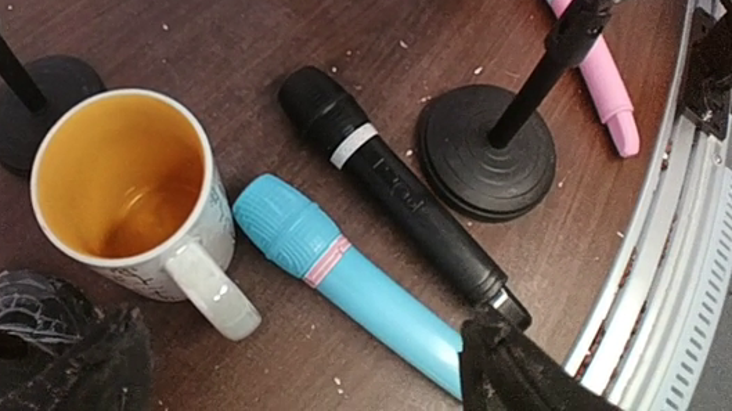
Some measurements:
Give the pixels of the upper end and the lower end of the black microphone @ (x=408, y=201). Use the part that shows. (x=290, y=74) and (x=525, y=327)
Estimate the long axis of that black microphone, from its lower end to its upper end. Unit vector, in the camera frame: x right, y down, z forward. [-0.67, -0.74, 0.06]
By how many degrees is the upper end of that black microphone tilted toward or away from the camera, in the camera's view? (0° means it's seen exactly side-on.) 0°.
